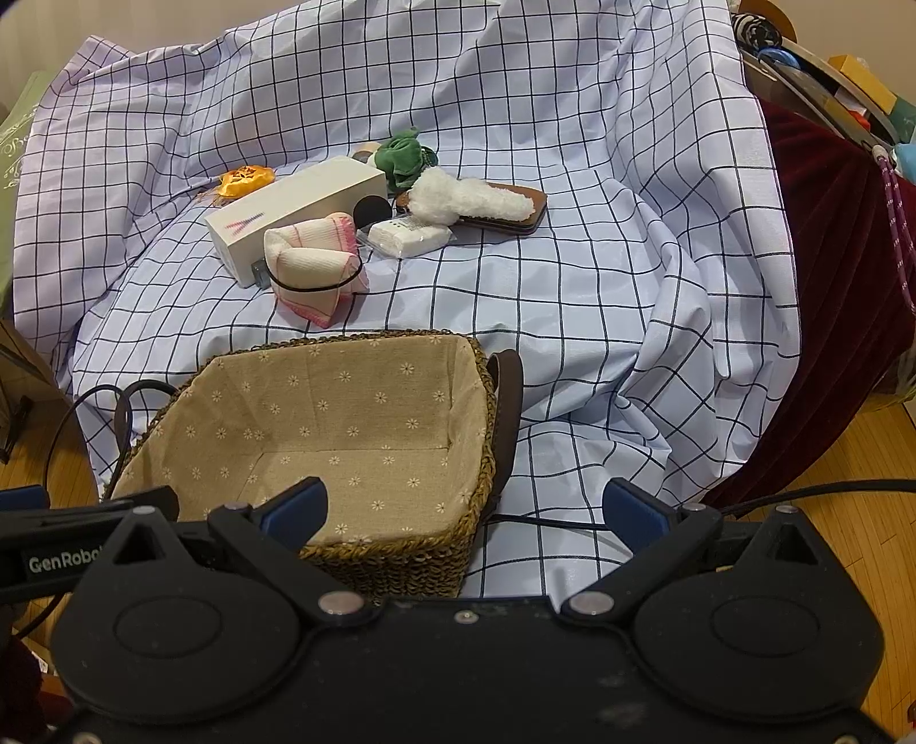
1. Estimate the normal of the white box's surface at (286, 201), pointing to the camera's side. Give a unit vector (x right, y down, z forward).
(0.00, -0.62, -0.78)
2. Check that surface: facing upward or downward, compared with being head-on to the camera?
Upward.
